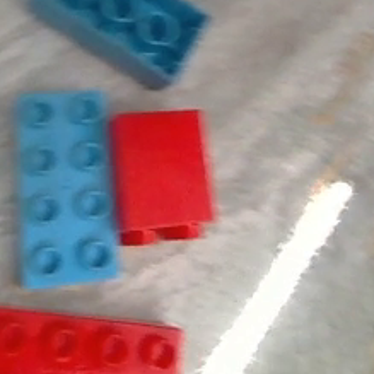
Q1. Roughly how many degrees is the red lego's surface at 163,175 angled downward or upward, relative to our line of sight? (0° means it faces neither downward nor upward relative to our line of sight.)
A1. Up by 5°

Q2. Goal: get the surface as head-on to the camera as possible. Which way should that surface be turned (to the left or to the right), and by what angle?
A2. Turn it left by 16°

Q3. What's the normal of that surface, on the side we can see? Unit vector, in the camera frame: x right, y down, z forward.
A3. x=0.31, y=-0.08, z=-0.95

